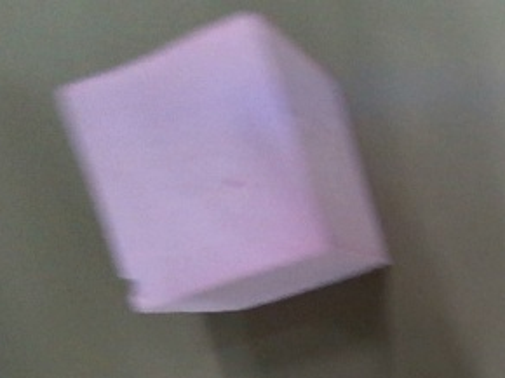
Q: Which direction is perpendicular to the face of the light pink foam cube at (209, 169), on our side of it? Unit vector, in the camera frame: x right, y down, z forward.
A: x=-0.46, y=-0.14, z=-0.88
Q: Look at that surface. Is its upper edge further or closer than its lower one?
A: further
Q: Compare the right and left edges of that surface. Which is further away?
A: left
